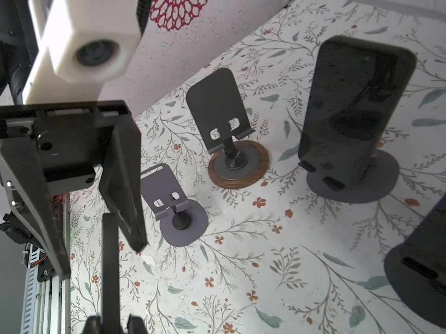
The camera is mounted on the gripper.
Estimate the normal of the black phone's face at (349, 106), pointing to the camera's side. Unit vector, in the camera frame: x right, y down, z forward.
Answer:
(-0.82, 0.47, -0.33)
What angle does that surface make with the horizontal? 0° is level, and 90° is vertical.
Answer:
80°.
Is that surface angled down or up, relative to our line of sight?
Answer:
Down.
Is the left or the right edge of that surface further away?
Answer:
Left.
